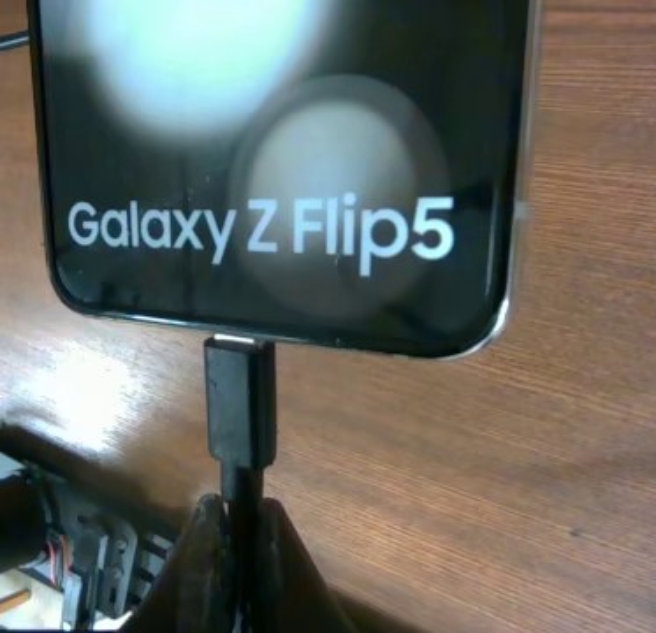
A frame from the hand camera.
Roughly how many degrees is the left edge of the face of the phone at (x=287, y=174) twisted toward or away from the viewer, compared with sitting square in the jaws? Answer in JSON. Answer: {"direction": "away", "degrees": 25}
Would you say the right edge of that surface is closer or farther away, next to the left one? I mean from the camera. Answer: Closer.
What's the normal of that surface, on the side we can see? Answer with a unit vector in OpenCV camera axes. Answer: x=-0.31, y=0.17, z=-0.94
